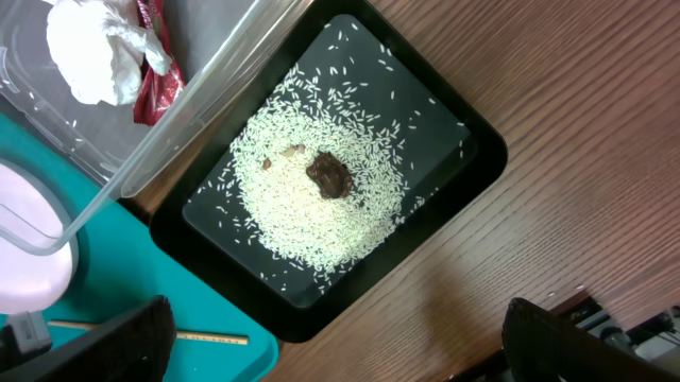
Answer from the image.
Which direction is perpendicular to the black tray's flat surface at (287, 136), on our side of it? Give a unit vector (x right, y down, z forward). (-0.08, 0.34, -0.94)
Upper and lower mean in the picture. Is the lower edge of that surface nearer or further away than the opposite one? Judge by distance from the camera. Further away.
